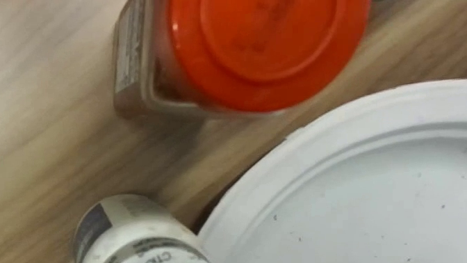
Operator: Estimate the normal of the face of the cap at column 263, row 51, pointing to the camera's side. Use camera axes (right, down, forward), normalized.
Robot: x=0.29, y=0.02, z=-0.96
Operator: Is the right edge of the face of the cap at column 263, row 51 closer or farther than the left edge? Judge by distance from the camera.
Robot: Farther
